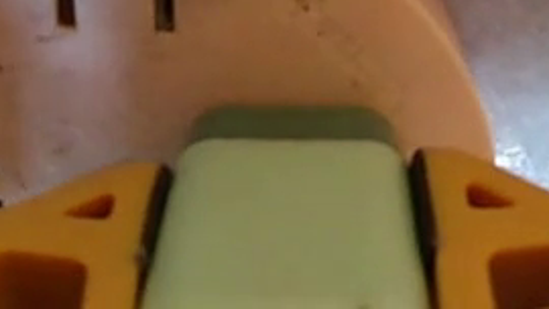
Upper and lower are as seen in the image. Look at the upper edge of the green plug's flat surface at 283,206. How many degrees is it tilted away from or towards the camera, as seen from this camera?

56 degrees away

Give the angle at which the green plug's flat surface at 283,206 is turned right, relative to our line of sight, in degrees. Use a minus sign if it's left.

1

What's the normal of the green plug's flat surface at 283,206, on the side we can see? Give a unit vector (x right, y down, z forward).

x=0.01, y=-0.87, z=-0.50

